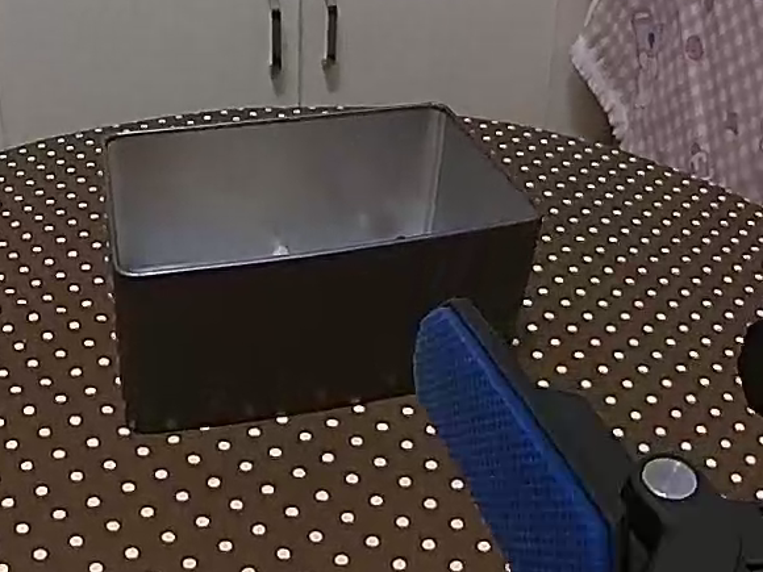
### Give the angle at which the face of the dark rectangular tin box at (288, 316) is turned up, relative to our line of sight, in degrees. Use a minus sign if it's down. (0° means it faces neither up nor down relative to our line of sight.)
-39

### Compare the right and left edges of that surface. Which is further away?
Right.

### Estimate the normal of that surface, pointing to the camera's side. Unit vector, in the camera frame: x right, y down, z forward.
[0.34, 0.58, -0.74]

